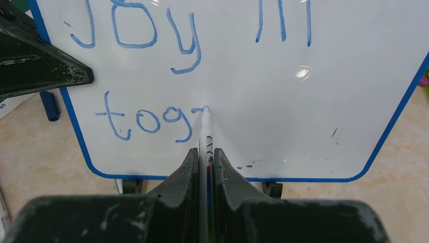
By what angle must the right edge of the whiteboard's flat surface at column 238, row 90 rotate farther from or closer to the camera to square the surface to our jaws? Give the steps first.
Normal (right, down, forward): [0.00, 0.52, -0.86]
Line between the fingertips: [1.00, 0.01, 0.01]
Result: 0°
